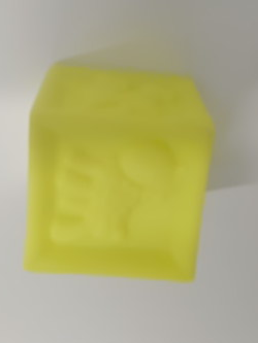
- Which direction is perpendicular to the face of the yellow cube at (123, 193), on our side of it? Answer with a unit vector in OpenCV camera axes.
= x=0.10, y=0.33, z=-0.94
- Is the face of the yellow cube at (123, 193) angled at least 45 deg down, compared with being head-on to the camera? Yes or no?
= no
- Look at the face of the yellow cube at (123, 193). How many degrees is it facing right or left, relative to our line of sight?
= 6 deg right
